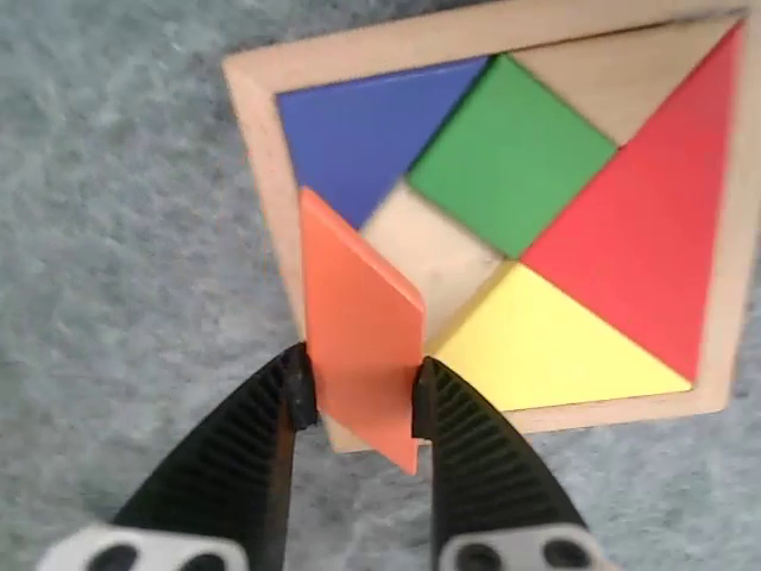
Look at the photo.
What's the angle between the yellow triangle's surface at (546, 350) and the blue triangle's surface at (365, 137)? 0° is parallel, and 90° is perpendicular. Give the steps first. Normal (right, down, forward): [-0.01, 0.45, -0.90]
Other normal: [-0.01, 0.44, -0.90]
Result: 0°
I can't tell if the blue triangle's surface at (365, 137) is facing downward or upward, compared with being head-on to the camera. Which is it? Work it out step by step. Normal (right, down, forward): [-0.01, 0.44, -0.90]
Result: down
